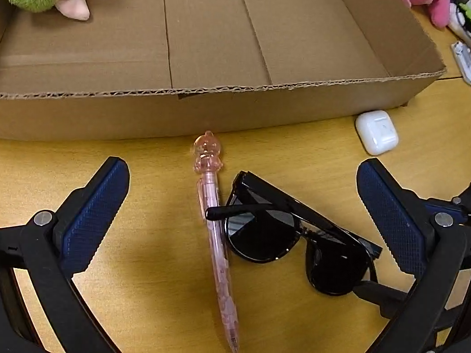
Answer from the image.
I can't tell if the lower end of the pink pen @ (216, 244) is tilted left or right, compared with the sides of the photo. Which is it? Right
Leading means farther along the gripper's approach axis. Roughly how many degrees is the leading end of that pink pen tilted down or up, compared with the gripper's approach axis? 42 deg up
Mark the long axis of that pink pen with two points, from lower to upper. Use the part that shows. (236, 352) and (202, 131)
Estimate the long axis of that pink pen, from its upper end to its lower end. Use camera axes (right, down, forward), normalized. [0.14, 0.97, -0.21]
